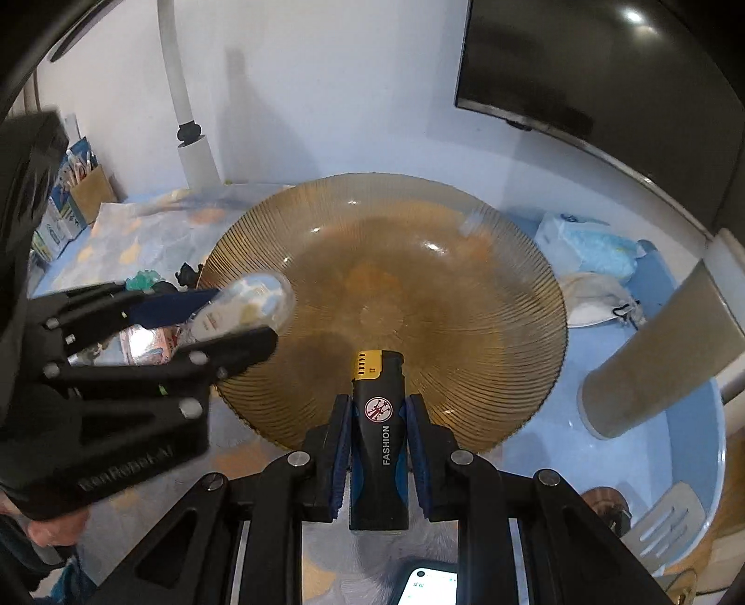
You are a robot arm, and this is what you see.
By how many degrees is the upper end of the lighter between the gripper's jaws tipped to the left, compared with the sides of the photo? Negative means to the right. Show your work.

Ends: upper <378, 349>; lower <380, 531>
Result: 1

